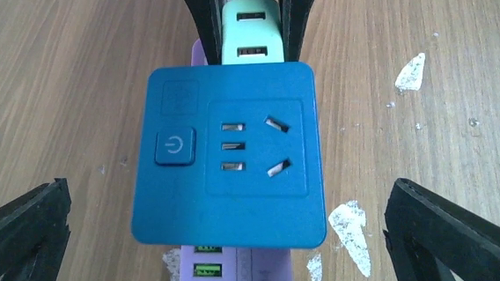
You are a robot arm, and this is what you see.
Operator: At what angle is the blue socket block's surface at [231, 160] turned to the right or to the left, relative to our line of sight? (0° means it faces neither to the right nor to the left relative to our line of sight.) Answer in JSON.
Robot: {"direction": "left", "degrees": 7}
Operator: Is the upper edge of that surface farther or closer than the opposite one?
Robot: farther
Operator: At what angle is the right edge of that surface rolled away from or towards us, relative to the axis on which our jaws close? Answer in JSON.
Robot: {"direction": "towards", "degrees": 8}
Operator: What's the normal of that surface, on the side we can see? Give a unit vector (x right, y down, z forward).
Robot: (-0.07, -0.24, -0.97)
